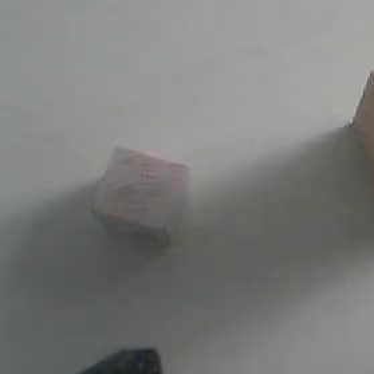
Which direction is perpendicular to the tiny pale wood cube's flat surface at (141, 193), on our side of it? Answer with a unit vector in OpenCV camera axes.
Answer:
(-0.07, -0.28, -0.96)
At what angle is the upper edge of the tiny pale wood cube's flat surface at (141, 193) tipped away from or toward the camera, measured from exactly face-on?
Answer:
Away from the camera by 16 degrees
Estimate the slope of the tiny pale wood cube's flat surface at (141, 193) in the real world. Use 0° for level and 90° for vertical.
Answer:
1 degree
